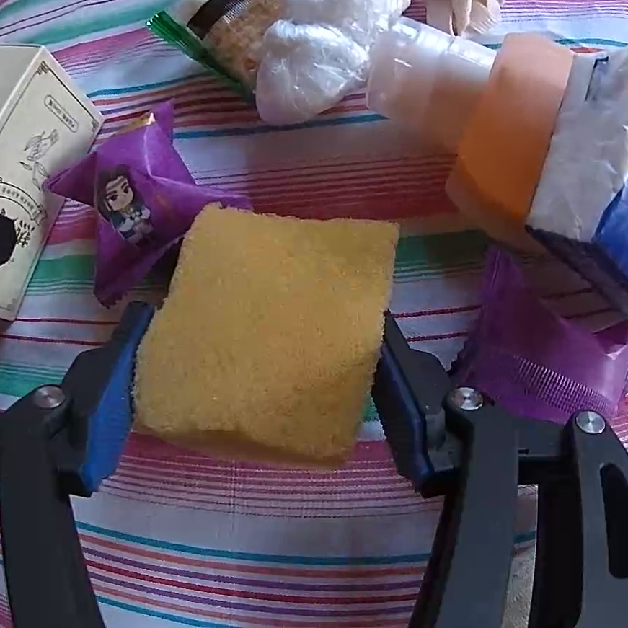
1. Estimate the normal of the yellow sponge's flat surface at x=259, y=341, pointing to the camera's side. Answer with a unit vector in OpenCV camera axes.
x=0.07, y=-0.34, z=-0.94
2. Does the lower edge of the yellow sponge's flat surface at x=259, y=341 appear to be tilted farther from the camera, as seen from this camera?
no
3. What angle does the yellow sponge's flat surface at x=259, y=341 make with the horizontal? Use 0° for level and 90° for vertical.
16°
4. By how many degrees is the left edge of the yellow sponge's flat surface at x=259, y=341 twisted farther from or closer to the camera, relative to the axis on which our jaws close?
3° farther from the camera
